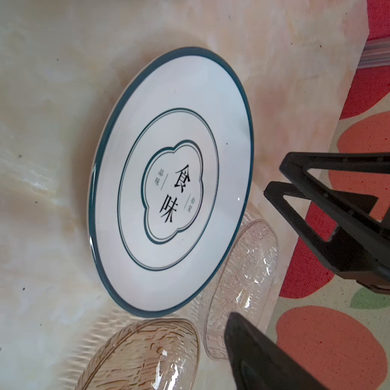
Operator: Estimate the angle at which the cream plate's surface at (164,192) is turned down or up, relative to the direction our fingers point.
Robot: Up by 13 degrees
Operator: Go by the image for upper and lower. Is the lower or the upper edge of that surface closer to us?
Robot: The upper edge
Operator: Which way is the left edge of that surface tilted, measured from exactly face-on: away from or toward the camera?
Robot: Toward the camera
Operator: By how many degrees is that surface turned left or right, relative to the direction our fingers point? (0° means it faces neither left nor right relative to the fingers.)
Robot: Right by 36 degrees
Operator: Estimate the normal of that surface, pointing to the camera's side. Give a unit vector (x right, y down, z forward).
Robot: [0.82, 0.22, -0.52]
